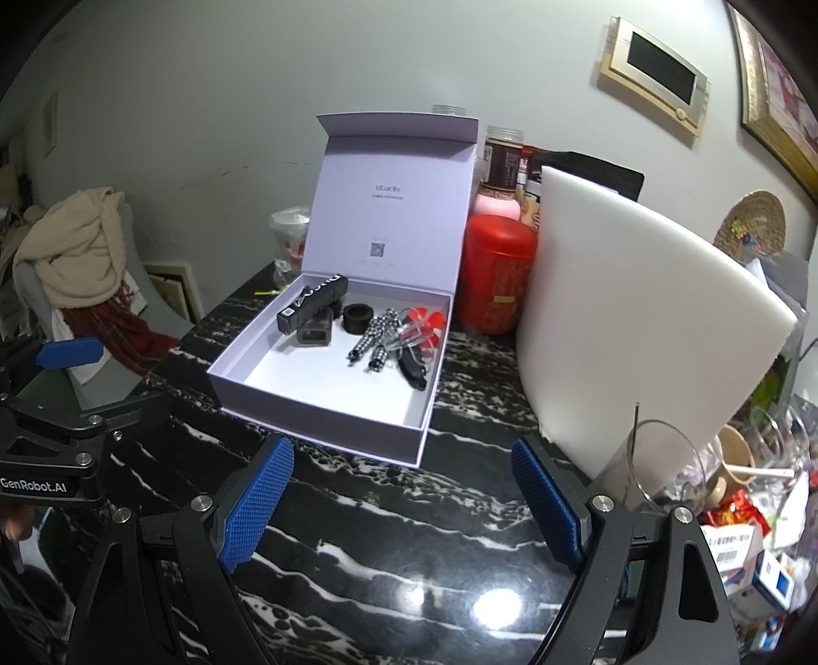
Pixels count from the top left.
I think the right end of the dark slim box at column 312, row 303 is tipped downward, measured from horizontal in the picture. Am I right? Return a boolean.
false
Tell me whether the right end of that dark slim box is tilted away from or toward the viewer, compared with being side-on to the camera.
away from the viewer
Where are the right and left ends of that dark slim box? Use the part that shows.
column 347, row 278 and column 277, row 328
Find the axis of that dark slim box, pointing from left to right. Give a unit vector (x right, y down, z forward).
(0.46, -0.52, 0.73)
